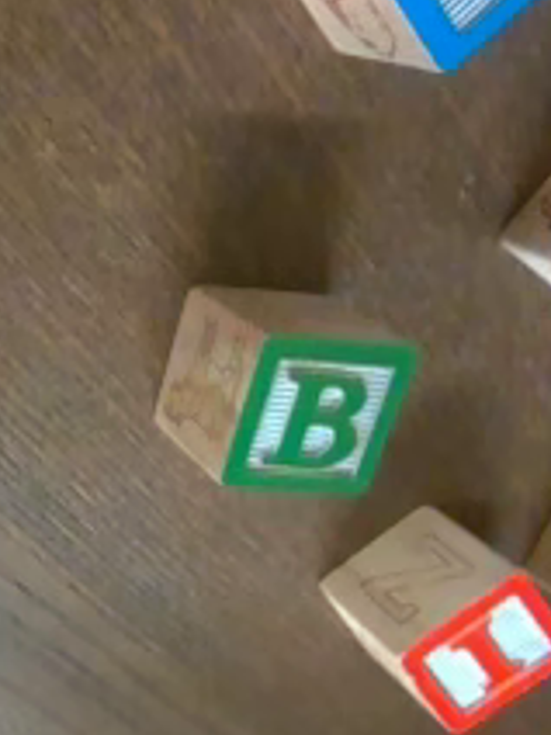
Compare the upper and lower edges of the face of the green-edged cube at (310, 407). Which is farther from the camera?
lower

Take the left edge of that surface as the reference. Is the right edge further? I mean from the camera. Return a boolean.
true

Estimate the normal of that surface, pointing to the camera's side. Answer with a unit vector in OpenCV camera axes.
[0.46, 0.37, -0.81]

